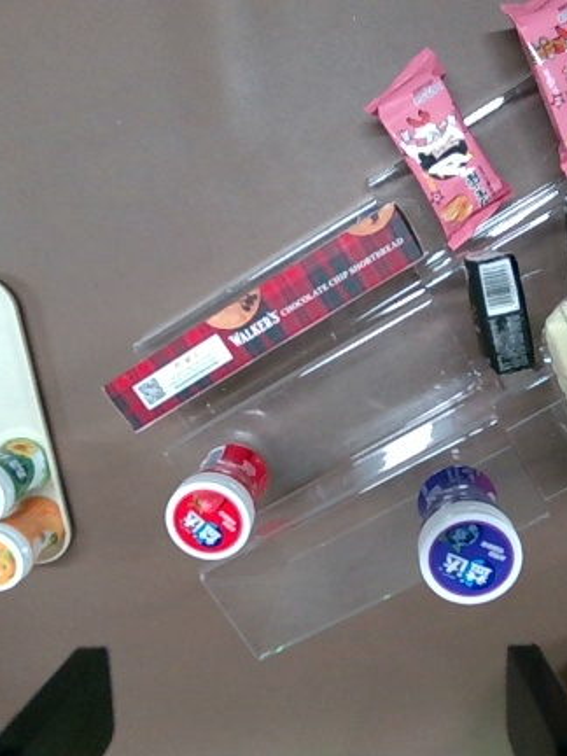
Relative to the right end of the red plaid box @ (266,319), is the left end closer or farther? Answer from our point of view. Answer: Farther.
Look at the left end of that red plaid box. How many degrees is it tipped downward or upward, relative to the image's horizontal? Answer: 32 degrees downward.
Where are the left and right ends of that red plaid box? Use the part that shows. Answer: (118,410) and (411,229)
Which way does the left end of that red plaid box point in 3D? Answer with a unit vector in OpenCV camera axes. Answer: x=-0.84, y=0.50, z=0.22
